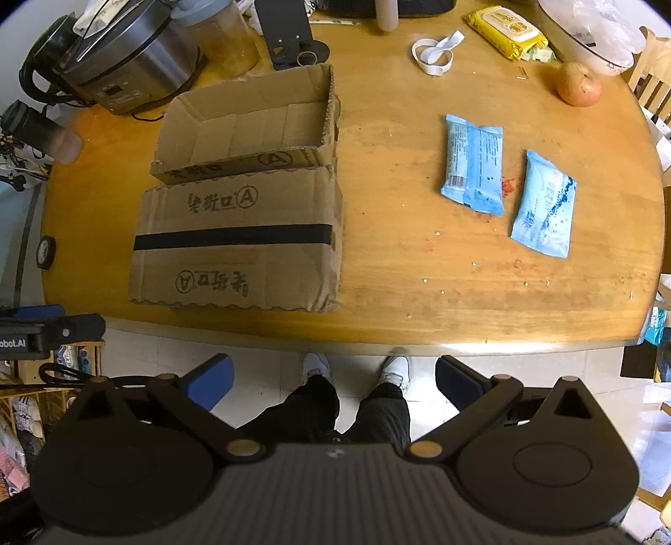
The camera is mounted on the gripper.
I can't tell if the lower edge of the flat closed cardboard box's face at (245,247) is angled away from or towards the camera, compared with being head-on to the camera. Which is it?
towards
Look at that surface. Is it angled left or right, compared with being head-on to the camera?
left
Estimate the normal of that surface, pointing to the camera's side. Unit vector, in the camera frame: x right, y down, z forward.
x=-0.16, y=-0.15, z=-0.98
